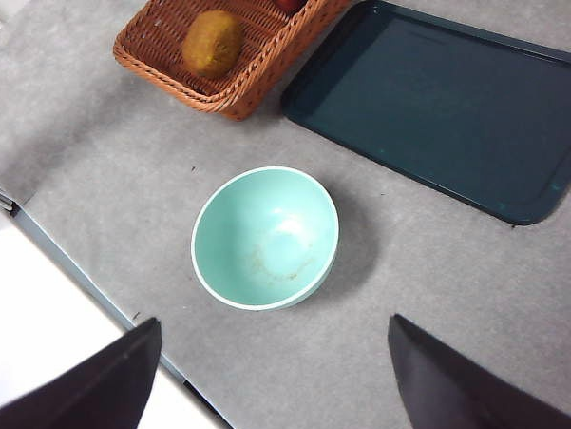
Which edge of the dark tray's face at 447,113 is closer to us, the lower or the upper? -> lower
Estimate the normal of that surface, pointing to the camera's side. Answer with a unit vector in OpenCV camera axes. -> x=-0.28, y=-0.42, z=-0.86
